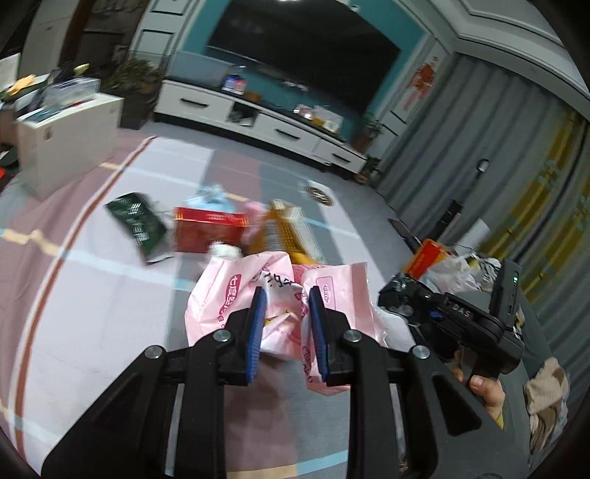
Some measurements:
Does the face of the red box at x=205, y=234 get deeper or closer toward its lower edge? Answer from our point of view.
Deeper
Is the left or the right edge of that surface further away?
Right
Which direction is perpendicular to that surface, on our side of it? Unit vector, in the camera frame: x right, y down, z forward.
(0.37, 0.70, -0.61)
